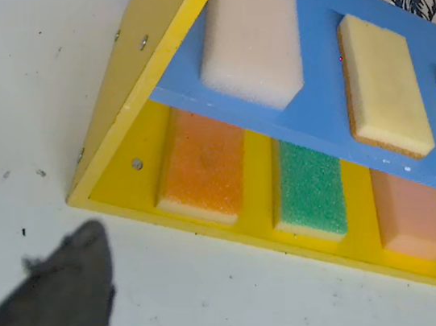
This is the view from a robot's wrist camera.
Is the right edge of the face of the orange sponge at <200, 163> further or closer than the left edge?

further

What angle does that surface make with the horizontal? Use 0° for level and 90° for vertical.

2 degrees

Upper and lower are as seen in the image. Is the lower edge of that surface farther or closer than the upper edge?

closer

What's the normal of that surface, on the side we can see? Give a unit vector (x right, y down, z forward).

(0.40, -0.48, -0.78)

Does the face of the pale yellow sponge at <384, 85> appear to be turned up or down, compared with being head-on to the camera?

up

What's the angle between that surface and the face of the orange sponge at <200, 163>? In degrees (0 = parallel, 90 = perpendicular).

1 degree

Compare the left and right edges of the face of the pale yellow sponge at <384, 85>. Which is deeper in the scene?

right

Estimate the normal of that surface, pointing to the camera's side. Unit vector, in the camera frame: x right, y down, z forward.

(0.40, -0.49, -0.78)

